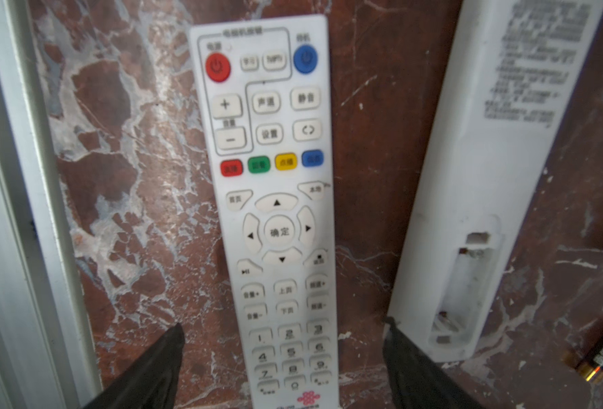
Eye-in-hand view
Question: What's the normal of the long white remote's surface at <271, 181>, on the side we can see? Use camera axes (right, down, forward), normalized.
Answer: [0.17, 0.27, -0.95]

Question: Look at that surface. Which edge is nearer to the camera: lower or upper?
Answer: upper

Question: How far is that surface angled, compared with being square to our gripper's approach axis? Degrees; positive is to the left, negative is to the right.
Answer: -4

